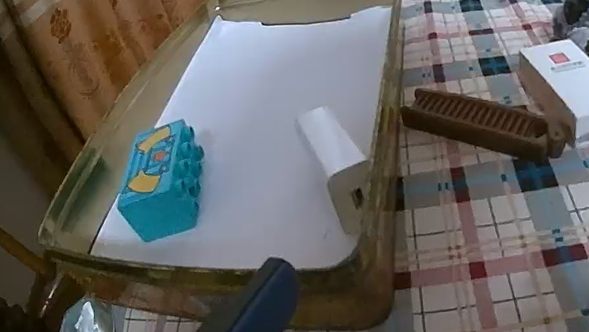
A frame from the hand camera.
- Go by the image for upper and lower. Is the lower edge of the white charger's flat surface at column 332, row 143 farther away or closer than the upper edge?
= closer
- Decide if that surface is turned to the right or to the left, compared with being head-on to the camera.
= left
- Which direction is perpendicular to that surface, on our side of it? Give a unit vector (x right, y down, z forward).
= [-0.38, -0.70, -0.60]
